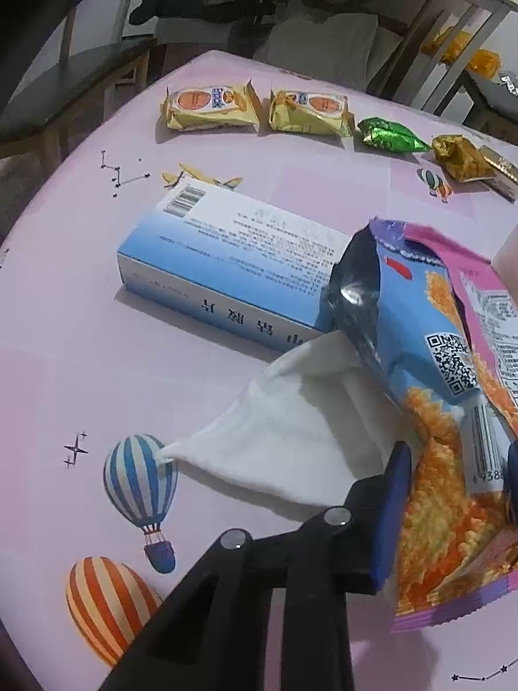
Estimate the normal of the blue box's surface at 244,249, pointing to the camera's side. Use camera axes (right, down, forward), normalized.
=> (0.04, -0.47, -0.88)
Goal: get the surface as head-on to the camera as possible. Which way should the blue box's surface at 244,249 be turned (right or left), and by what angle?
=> turn it 4° left
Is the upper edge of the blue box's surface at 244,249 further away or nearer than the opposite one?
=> further away
